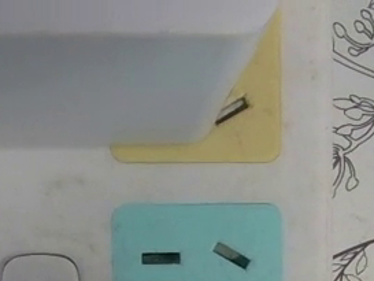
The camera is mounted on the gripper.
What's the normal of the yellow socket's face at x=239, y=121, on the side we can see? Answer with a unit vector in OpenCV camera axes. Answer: [0.13, -0.21, -0.97]
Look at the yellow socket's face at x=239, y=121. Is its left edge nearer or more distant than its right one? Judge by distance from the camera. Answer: Nearer
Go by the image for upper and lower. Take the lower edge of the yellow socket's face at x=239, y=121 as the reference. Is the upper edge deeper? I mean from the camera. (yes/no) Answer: Yes
